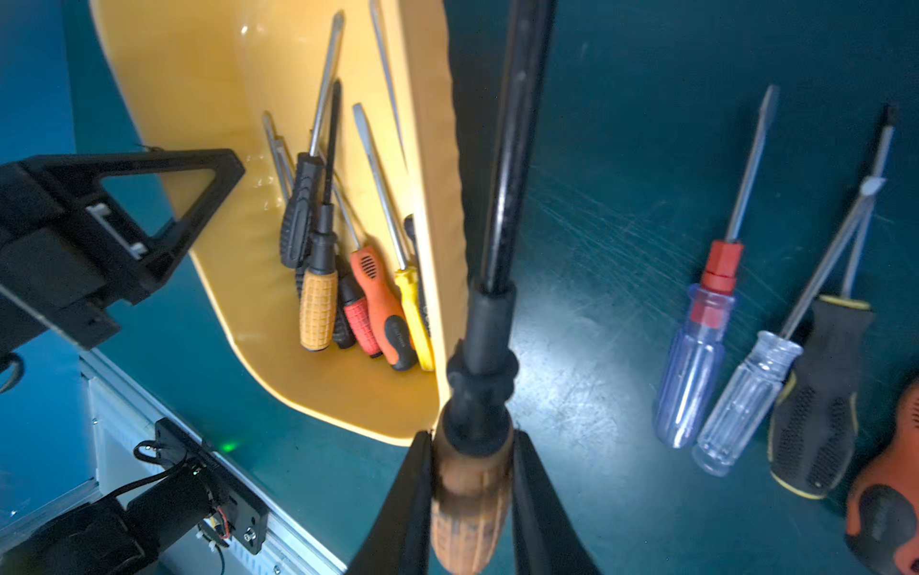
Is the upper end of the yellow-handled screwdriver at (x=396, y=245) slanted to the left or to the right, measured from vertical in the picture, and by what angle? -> to the left by 15 degrees
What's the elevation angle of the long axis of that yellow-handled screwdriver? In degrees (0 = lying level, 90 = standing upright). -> 2 degrees
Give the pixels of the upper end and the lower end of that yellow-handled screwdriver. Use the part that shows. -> (x=359, y=103) and (x=430, y=371)
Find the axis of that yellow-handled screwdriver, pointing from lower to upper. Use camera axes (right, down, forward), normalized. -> [-0.25, -0.95, -0.17]
